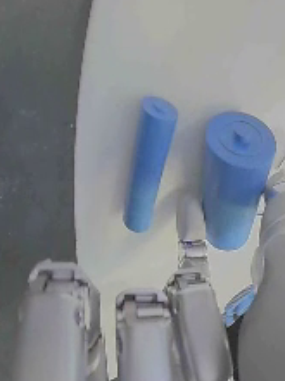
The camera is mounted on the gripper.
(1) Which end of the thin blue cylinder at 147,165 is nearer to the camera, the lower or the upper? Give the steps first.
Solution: Ends: upper 163,99; lower 135,232
Axis, lower to upper (right, down, forward): x=0.18, y=-0.78, z=-0.60
Result: The upper end
